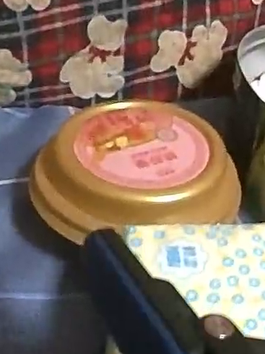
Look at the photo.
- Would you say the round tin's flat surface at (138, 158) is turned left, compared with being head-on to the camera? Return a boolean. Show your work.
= Normal (right, down, forward): (0.10, -0.79, -0.61)
Result: false
